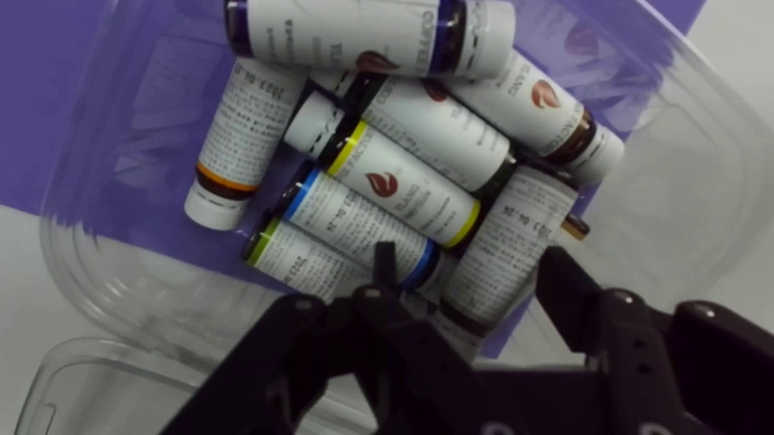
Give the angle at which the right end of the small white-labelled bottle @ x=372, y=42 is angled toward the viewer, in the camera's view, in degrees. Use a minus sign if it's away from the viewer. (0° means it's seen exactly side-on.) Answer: -3
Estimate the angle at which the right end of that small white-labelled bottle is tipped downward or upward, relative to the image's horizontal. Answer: downward by 3 degrees
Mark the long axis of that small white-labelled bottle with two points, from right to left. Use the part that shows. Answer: x=513, y=48 and x=227, y=36
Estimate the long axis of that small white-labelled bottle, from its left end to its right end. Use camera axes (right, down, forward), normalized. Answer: [1.00, 0.01, 0.09]
